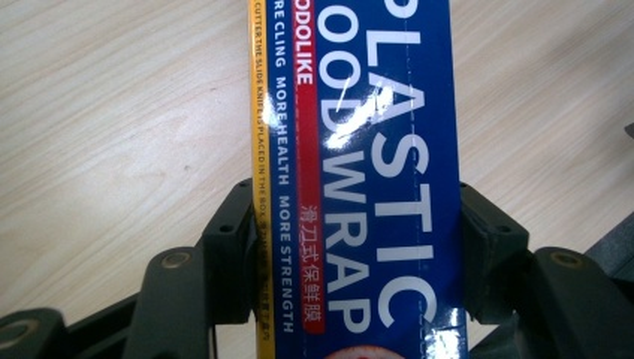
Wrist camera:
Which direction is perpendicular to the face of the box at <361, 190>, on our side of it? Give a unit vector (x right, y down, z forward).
[0.02, -0.07, -1.00]
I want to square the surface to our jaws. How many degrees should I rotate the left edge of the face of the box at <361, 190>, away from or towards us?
turn it away from us by 1°
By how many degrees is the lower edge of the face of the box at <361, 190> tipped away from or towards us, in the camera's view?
towards by 2°
